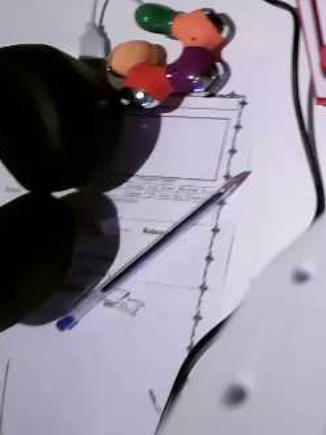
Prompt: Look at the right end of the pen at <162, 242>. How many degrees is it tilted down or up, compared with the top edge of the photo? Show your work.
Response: Ends: right <248, 171>; left <58, 328>
Result: 40° up.

